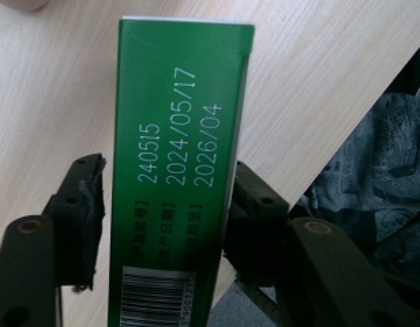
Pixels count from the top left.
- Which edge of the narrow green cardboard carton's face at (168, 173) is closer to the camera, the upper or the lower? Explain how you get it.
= Normal (right, down, forward): x=0.17, y=0.28, z=-0.95
Result: the upper edge
